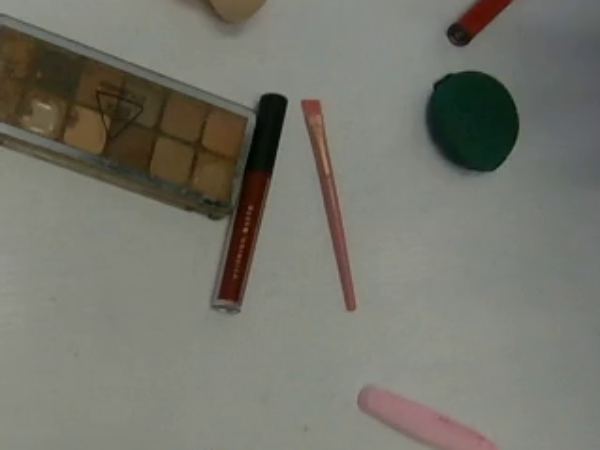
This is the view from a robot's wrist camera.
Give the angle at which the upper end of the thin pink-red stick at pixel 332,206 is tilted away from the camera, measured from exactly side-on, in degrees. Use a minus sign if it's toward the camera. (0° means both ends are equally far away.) 7
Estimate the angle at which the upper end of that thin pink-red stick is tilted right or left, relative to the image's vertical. Left by 11°.
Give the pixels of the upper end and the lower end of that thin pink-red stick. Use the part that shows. 310,98 and 352,311
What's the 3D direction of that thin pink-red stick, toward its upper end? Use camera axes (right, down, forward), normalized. (-0.21, -0.97, 0.11)
